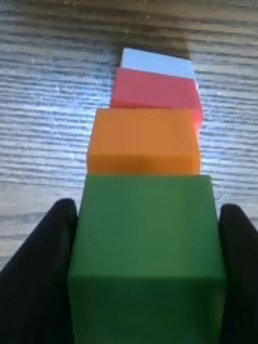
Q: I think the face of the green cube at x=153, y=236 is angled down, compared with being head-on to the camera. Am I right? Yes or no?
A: No
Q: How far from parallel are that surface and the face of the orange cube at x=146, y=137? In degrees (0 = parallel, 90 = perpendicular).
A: 4°
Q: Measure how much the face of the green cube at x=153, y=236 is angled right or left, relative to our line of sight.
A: Right by 3°
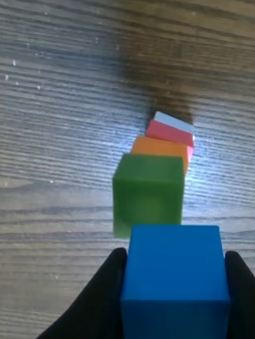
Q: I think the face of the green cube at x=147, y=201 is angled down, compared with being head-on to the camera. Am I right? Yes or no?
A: Yes
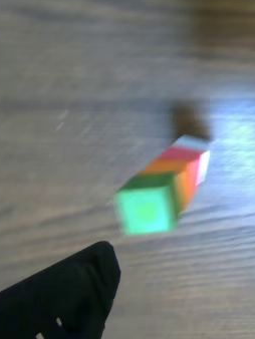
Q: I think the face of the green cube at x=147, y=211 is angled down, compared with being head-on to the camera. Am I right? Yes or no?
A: Yes
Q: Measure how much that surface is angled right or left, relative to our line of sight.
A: Left by 20°
